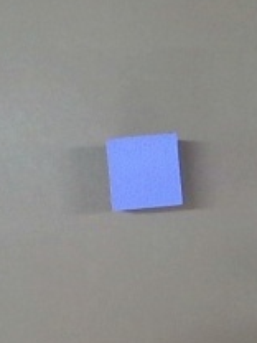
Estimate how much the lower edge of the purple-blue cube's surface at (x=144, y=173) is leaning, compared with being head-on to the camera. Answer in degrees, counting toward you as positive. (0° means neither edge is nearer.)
1

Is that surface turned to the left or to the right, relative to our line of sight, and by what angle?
1 deg left

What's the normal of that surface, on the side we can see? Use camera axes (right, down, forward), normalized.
(-0.05, -0.02, -1.00)

